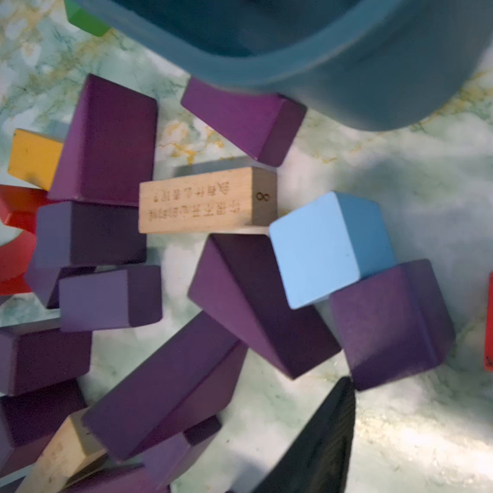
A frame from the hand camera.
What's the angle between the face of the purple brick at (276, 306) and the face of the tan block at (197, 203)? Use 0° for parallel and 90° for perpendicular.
82°.
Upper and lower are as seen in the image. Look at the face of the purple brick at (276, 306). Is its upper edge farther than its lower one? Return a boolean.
True
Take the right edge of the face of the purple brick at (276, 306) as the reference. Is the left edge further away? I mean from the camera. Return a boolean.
False
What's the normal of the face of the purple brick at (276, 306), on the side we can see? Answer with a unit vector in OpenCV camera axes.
[0.41, -0.63, -0.66]
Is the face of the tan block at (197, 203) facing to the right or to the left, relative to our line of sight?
Left.
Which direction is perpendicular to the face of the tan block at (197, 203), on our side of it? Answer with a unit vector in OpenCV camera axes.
[-0.73, 0.03, -0.68]
